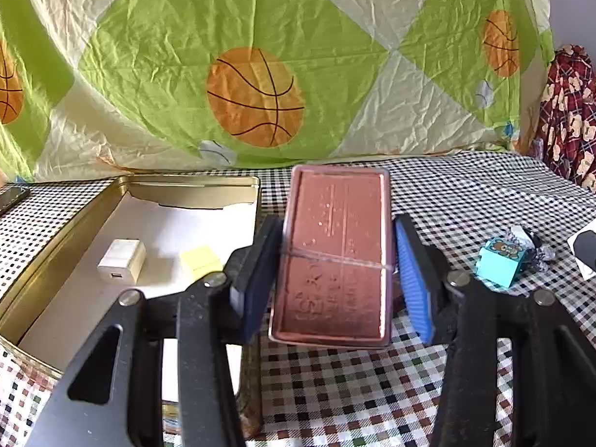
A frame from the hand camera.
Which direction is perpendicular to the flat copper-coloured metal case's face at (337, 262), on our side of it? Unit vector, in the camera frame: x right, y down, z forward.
[-0.09, -0.34, -0.94]
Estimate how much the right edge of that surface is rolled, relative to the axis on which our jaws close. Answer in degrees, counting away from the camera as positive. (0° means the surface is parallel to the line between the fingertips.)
0
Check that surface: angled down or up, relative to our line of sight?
Up
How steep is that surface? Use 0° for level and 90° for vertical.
38 degrees
